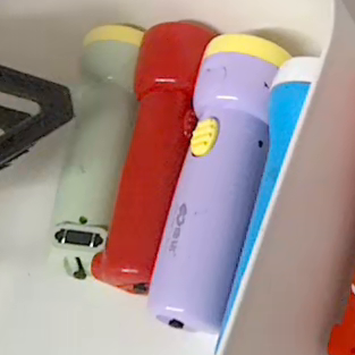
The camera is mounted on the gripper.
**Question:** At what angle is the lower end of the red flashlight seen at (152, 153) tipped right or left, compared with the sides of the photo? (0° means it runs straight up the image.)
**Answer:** Left by 11 degrees.

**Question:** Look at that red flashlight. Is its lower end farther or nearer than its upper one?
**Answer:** Nearer.

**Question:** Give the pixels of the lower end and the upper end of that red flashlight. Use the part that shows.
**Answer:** (126, 291) and (178, 18)

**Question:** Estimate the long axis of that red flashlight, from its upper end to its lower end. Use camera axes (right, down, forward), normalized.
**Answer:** (-0.17, 0.93, -0.33)

